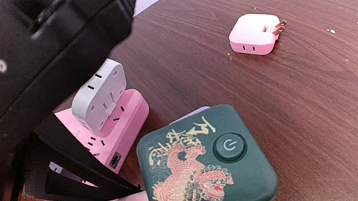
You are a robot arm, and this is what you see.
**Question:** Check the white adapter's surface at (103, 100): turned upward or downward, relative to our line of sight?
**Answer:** downward

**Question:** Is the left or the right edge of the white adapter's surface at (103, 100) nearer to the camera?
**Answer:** the left edge

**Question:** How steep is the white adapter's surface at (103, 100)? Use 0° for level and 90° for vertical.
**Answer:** 61 degrees

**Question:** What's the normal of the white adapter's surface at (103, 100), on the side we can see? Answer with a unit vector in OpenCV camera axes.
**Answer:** (0.91, 0.39, -0.13)

